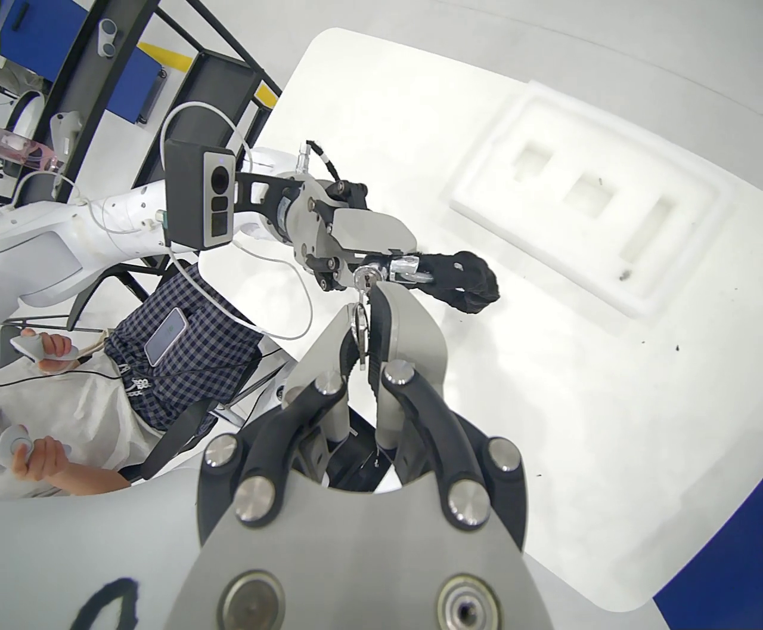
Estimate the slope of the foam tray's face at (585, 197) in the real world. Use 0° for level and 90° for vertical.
2°

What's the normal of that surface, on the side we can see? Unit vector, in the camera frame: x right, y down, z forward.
x=-0.28, y=-0.03, z=-0.96

